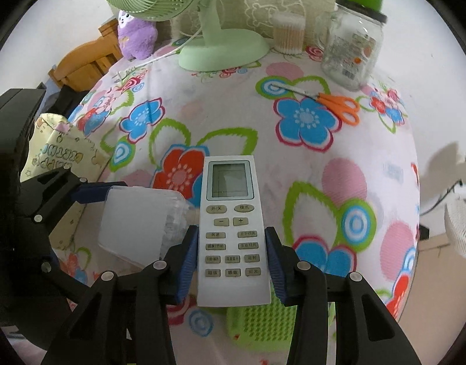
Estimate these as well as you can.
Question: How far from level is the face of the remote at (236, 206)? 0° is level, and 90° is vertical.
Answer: 15 deg

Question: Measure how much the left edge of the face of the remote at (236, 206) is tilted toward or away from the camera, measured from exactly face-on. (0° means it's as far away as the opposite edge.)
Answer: Away by 2 deg

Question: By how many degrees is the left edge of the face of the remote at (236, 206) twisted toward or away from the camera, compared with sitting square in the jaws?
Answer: Away by 3 deg

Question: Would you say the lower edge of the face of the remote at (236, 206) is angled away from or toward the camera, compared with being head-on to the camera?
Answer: Toward

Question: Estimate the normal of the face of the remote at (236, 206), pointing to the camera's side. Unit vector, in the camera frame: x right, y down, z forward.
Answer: x=-0.04, y=-0.60, z=-0.80

